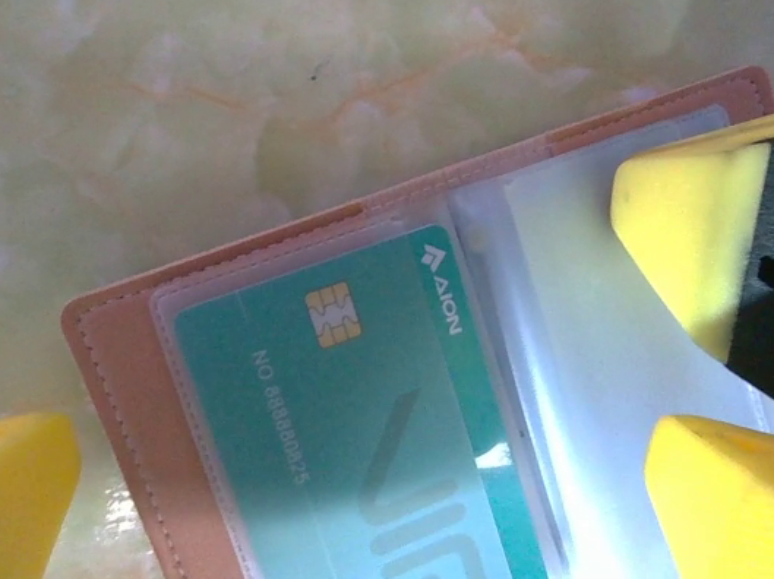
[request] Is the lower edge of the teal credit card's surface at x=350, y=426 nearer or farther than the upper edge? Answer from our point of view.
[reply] farther
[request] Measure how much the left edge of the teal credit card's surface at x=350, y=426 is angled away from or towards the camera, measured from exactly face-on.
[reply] towards by 12 degrees
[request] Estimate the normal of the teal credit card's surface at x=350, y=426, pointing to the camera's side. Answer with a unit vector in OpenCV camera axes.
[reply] [0.25, 0.16, -0.95]
